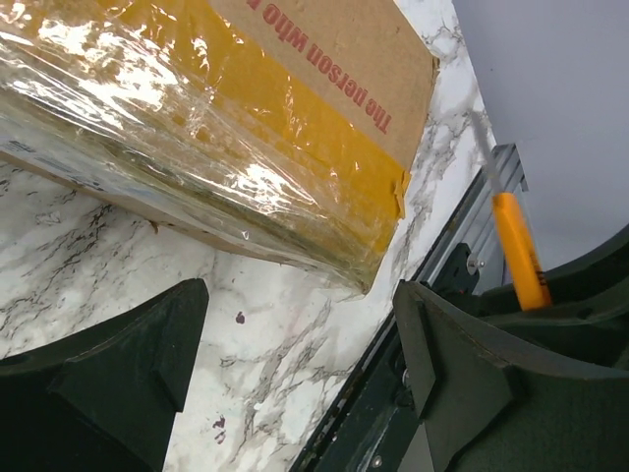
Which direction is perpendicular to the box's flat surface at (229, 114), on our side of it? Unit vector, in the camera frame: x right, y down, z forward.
(0.64, 0.05, -0.77)
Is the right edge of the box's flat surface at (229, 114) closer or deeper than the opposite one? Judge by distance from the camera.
deeper
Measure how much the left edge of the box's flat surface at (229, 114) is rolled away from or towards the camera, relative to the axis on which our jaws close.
towards the camera by 40 degrees
